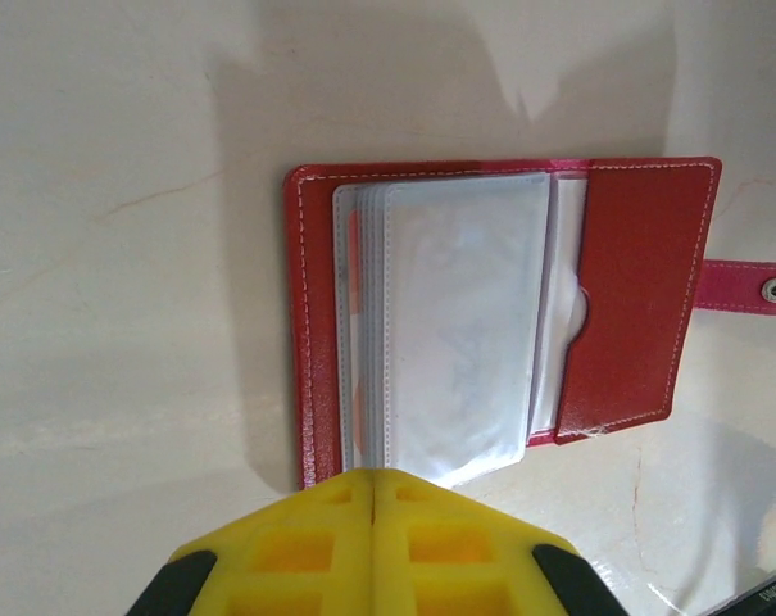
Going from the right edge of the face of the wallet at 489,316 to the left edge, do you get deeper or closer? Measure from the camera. Closer
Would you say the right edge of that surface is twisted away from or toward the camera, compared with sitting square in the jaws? Away from the camera
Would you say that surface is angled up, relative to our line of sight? Nope
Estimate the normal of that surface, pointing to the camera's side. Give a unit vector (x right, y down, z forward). [0.50, 0.27, -0.82]
